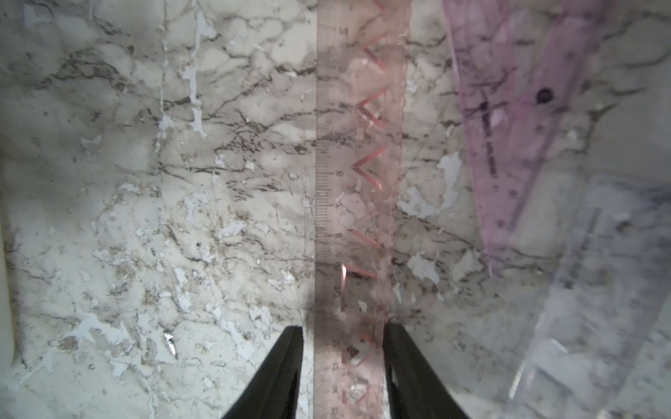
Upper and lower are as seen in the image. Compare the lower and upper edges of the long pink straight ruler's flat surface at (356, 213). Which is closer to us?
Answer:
upper
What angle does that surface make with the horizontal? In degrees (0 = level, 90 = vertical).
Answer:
0 deg
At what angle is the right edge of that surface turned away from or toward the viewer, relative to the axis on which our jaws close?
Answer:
12 deg toward
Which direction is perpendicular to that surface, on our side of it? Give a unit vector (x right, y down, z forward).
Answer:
(-0.22, 0.18, -0.96)
